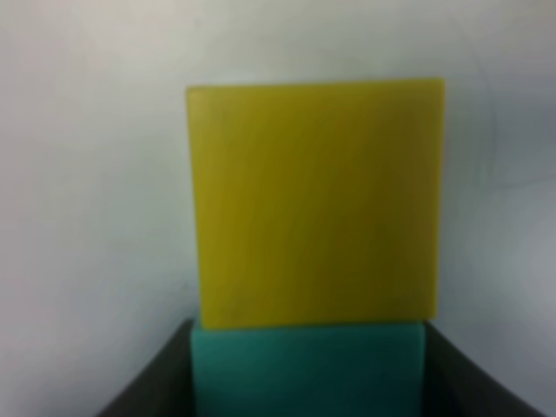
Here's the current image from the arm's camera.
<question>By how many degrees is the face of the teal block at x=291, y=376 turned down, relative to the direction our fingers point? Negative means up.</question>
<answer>-12</answer>
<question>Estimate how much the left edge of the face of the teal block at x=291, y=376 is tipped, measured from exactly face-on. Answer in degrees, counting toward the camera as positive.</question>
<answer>2</answer>
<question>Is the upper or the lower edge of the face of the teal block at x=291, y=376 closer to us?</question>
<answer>Upper</answer>
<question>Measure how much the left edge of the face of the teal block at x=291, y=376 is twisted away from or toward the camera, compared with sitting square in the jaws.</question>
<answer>2° away</answer>
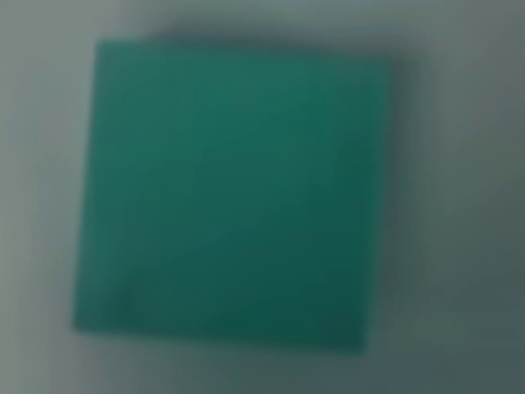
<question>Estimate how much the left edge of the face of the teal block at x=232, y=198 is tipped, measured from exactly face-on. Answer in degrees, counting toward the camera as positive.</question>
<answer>1</answer>
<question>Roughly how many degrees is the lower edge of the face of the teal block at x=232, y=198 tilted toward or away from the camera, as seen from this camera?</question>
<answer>2° toward</answer>
